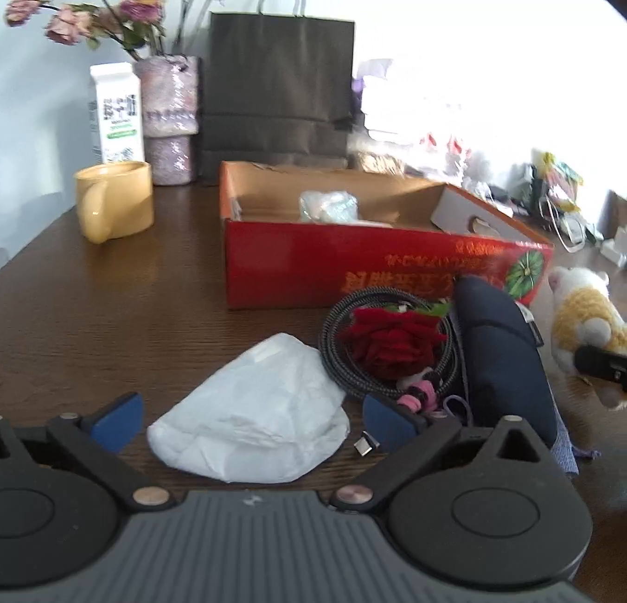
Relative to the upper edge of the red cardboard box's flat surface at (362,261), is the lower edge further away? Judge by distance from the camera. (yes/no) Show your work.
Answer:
Normal (right, down, forward): (0.21, 0.59, -0.78)
Result: Yes.
